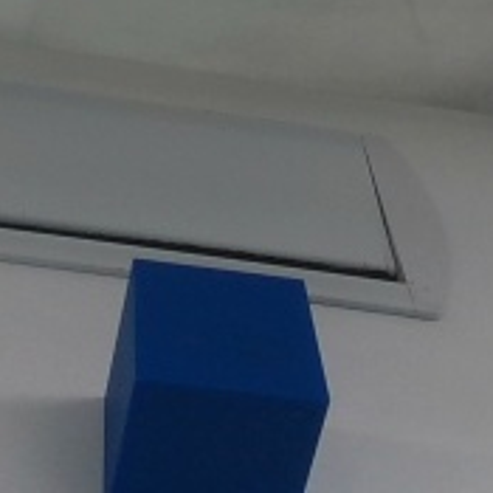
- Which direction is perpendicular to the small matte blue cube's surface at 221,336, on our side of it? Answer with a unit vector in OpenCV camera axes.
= [0.23, -0.82, -0.52]
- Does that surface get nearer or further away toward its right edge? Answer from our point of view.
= Further away
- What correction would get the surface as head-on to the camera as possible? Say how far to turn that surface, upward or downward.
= Turn it down by 54 deg
